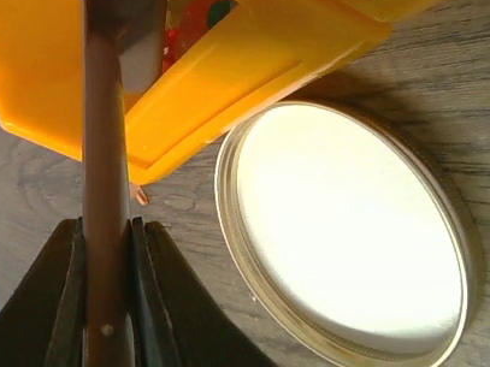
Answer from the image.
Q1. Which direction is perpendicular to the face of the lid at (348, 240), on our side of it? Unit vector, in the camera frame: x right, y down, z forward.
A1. (-0.69, 0.31, -0.66)

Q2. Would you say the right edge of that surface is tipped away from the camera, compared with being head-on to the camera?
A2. No

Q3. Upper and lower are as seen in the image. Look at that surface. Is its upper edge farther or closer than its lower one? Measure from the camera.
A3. Closer

